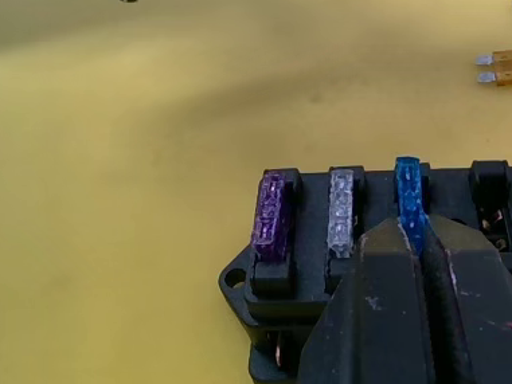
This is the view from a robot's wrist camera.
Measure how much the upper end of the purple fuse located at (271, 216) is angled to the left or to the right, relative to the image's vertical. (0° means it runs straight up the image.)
To the right by 3°
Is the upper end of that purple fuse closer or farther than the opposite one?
Farther
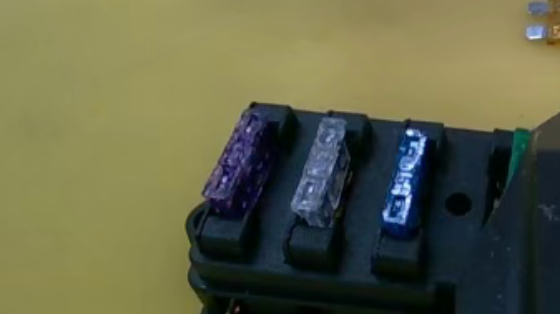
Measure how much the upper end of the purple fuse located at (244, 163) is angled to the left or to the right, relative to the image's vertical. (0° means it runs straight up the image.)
To the right by 23°
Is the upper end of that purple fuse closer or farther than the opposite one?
Farther
